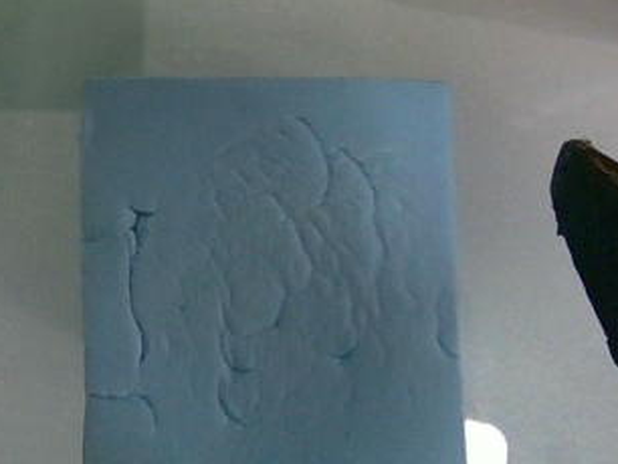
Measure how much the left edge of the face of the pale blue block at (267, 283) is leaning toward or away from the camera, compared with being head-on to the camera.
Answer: 5° toward the camera
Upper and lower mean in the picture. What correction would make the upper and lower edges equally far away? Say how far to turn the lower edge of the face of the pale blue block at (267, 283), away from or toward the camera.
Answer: turn it 8° toward the camera
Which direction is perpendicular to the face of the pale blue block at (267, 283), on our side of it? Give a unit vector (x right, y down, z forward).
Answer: x=0.14, y=0.08, z=-0.99
